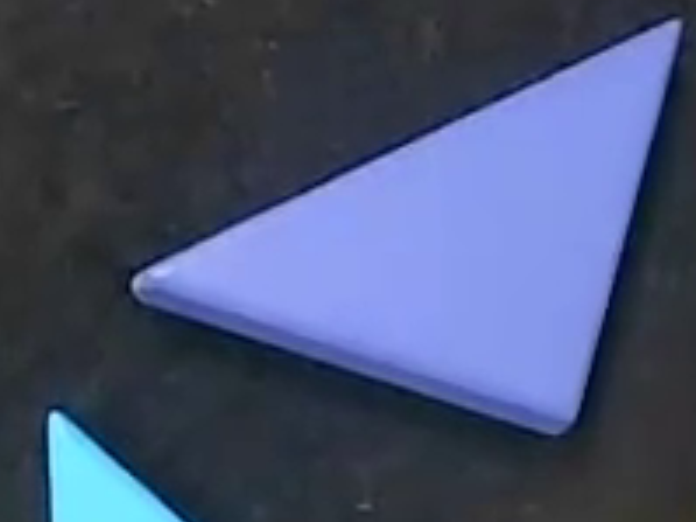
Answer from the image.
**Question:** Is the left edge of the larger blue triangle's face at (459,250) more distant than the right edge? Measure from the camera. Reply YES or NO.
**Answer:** NO

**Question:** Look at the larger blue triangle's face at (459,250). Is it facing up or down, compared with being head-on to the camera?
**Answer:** Up.

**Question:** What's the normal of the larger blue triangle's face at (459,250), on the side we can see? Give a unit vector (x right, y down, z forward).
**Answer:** x=0.10, y=-0.30, z=-0.95

